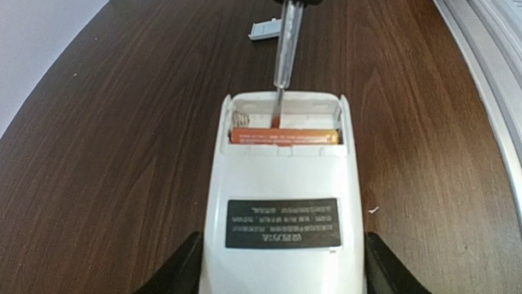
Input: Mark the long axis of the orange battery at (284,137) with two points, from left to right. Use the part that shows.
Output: (231,136) and (338,137)
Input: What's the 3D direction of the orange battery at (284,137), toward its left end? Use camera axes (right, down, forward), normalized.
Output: x=-0.99, y=-0.02, z=0.11
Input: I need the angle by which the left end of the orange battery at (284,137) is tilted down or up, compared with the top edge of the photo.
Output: up by 1 degree
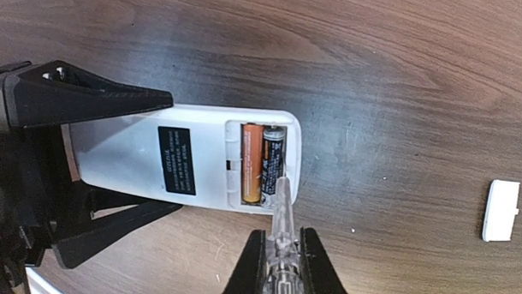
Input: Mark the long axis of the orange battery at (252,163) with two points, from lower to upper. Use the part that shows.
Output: (251,202) and (253,124)
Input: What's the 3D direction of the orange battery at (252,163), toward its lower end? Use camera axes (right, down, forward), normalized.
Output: x=-0.03, y=0.92, z=0.38
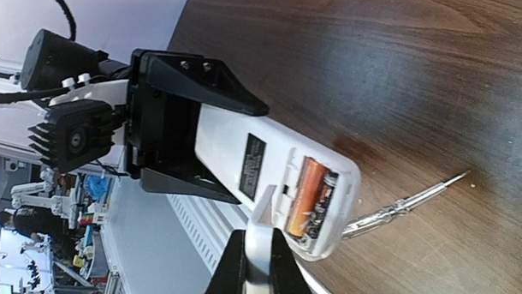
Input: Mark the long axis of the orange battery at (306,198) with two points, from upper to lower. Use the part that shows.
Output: (317,159) and (293,236)
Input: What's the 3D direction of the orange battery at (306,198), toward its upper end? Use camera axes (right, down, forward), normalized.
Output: x=0.21, y=-0.92, z=-0.34
